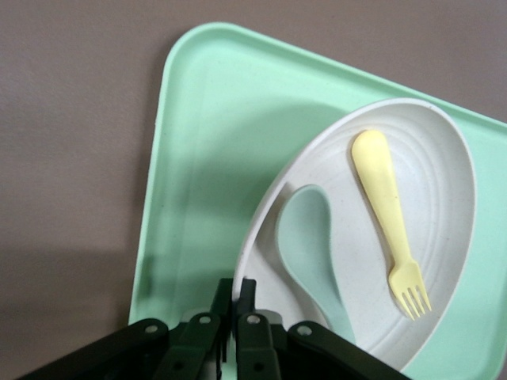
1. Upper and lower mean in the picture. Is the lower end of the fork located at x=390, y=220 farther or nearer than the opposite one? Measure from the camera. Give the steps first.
Ends: lower x=418, y=318; upper x=365, y=131
Axis, upper to lower (right, down, forward): [0.39, 0.87, 0.31]
Result: Farther
